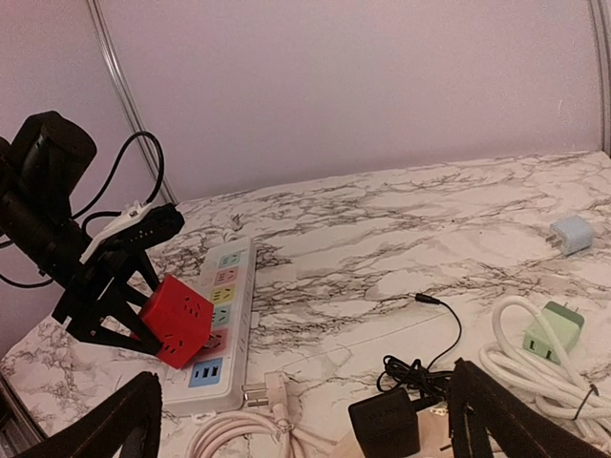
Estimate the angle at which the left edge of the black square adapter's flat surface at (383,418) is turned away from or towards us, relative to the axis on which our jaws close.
Away from us by 19 degrees
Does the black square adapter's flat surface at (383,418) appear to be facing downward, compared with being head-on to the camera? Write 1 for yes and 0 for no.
0
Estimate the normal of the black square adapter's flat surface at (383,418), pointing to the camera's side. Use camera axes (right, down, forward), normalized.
[-0.33, -0.83, -0.44]
